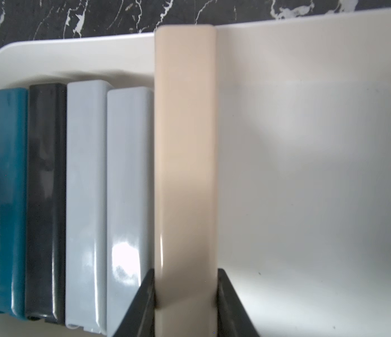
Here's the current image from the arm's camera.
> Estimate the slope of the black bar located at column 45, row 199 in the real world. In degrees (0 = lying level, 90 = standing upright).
1°.
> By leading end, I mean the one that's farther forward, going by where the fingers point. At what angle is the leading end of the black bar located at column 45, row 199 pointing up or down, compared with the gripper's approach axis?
60° up.
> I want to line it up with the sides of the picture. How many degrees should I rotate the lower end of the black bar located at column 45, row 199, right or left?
0°.
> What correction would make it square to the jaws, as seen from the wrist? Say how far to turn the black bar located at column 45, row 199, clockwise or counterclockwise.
Turn it 4° clockwise.
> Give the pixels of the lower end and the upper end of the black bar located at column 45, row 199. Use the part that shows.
column 45, row 331 and column 45, row 80
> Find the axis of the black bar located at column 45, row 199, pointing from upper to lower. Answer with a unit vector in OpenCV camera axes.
x=0.05, y=1.00, z=-0.07
